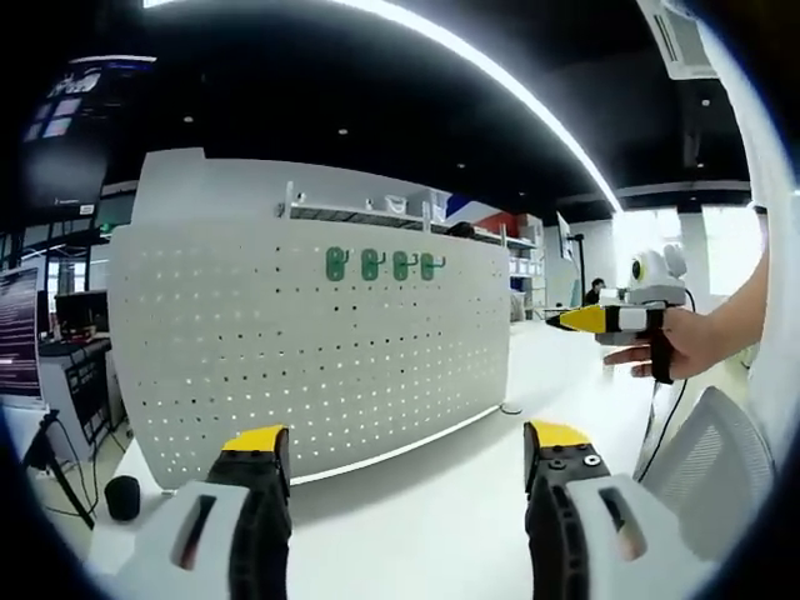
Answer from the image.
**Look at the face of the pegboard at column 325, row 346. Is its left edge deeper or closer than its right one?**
Closer.

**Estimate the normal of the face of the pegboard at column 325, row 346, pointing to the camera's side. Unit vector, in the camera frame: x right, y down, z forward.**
x=0.55, y=0.03, z=-0.83

